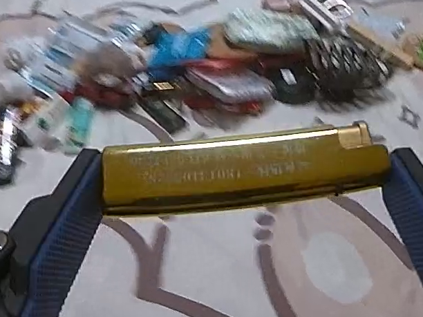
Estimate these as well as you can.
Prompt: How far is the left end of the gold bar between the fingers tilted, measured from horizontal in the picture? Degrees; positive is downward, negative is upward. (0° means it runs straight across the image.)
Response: 6

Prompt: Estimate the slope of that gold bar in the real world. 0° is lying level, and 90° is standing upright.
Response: 7°.

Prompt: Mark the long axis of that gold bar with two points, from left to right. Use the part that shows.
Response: column 102, row 183 and column 388, row 151

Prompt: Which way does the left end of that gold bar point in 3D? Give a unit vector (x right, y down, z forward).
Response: x=-0.99, y=0.10, z=0.08

